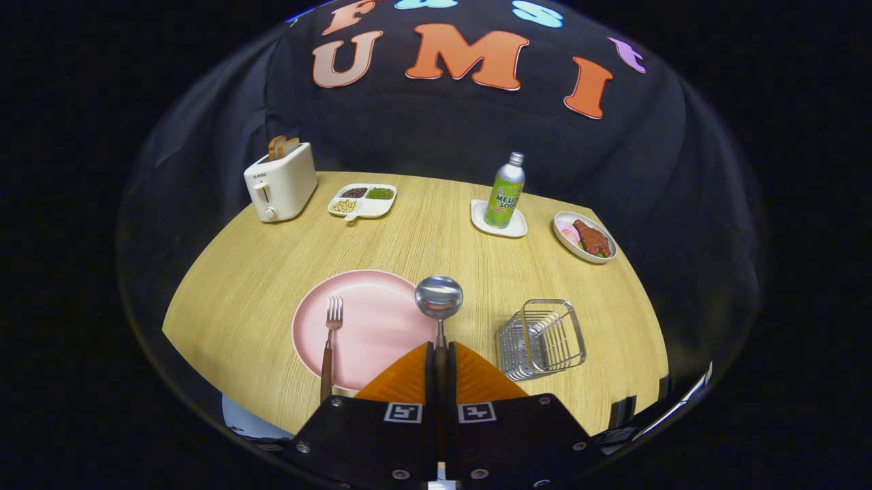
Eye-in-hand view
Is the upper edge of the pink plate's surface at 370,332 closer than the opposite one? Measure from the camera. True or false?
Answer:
false
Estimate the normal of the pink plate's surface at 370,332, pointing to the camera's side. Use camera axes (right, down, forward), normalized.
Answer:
[0.15, -0.71, -0.69]
